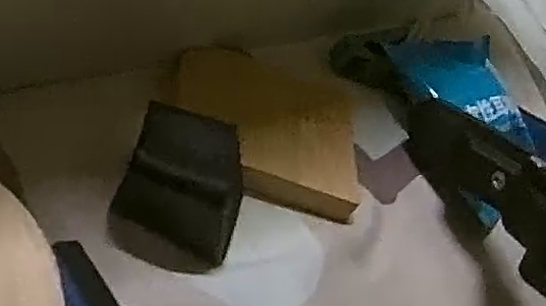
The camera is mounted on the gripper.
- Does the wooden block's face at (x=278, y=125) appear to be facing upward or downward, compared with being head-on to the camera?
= up
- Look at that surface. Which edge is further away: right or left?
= right
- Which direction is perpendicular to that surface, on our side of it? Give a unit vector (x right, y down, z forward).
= [0.44, -0.60, -0.67]
